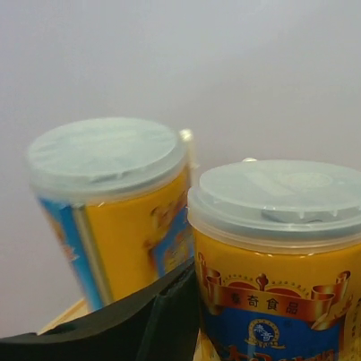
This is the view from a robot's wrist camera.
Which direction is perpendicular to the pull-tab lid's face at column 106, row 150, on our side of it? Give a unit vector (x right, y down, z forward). x=-0.03, y=-0.81, z=-0.58
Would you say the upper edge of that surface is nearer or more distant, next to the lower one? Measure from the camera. More distant
